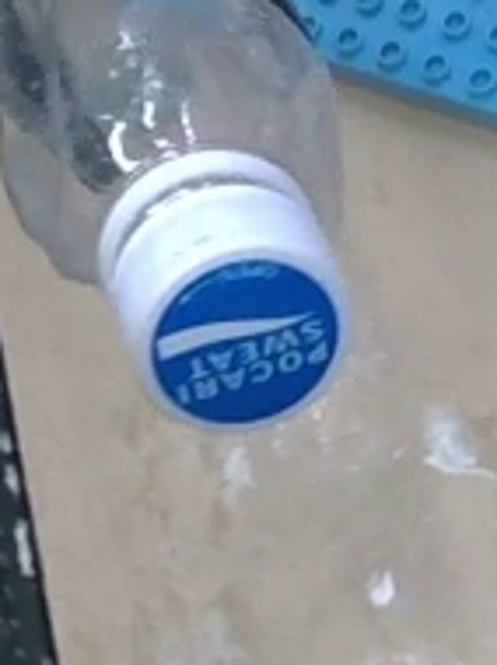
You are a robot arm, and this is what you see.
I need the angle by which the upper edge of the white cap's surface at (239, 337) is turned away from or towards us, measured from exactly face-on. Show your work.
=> Normal (right, down, forward): (0.18, 0.47, -0.86)
Result: towards by 29°
